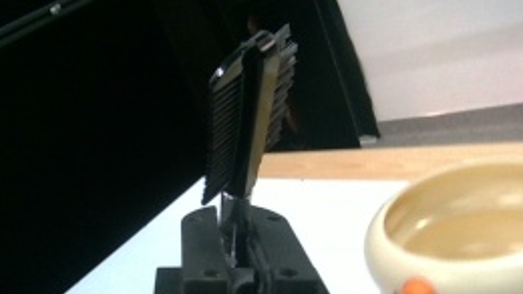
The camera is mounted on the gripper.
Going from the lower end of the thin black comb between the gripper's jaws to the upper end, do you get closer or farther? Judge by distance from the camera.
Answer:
closer
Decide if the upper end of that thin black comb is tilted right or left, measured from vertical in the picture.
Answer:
right
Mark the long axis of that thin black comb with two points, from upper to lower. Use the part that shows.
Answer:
<271, 22> and <221, 207>
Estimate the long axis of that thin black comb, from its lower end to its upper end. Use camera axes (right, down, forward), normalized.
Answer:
(0.26, -0.91, -0.33)
